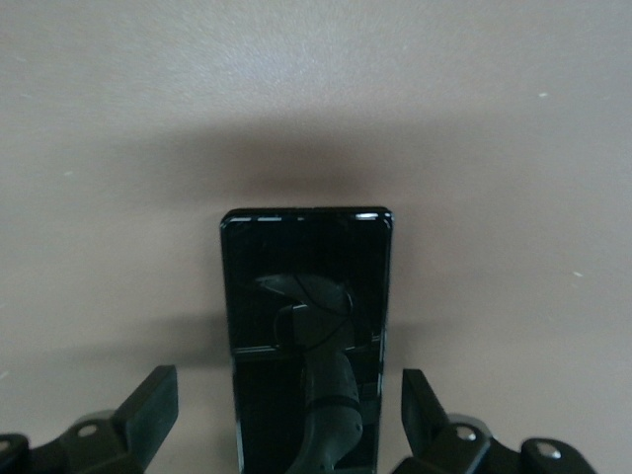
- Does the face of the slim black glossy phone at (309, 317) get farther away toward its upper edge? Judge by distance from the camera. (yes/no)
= no
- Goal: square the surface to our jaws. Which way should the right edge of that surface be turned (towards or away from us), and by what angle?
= 0°
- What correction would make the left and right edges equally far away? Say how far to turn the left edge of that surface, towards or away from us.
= 0°
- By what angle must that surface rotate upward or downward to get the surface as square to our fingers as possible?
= turn it 8° up
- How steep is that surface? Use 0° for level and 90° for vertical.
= 4°
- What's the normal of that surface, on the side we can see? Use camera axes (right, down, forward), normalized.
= x=0.01, y=0.25, z=-0.97
